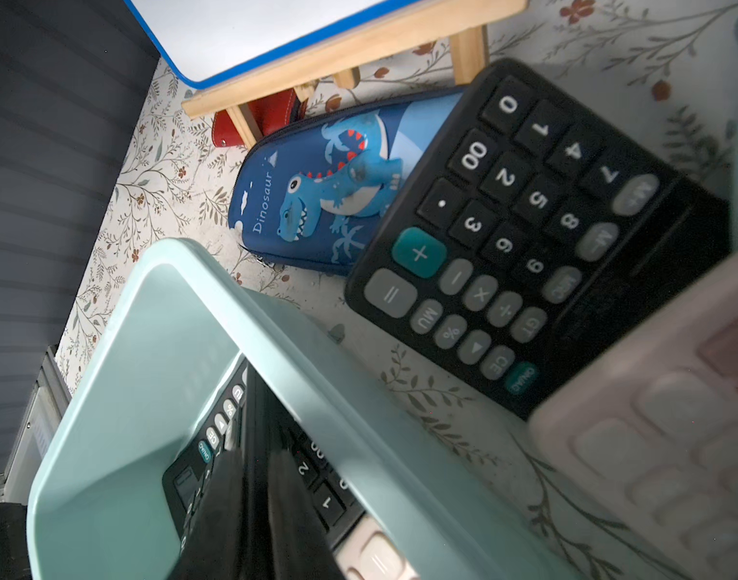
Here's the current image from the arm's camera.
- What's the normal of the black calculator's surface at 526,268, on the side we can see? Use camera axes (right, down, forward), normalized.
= [0.23, 0.23, -0.95]
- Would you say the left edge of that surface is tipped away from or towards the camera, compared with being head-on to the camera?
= Towards the camera.
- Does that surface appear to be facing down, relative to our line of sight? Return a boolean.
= True
